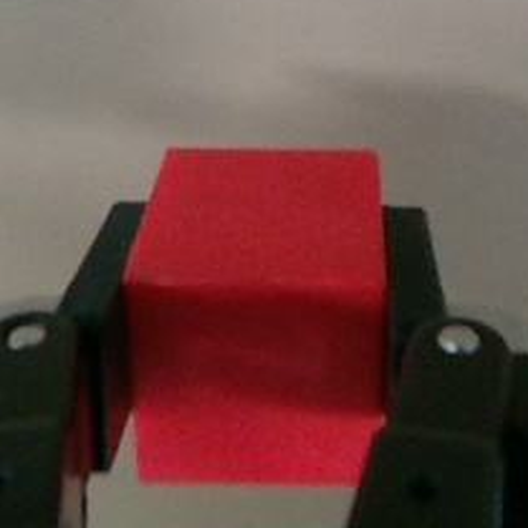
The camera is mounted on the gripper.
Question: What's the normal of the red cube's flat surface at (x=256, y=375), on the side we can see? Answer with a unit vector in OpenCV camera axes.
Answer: x=-0.09, y=0.59, z=-0.80

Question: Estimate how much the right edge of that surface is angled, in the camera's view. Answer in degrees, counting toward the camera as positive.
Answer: 7

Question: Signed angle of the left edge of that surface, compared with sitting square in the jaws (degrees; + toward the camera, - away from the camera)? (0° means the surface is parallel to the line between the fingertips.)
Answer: -2

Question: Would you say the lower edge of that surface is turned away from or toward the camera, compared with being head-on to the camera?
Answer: Away from the camera.

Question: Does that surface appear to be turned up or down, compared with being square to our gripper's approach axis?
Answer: Down.

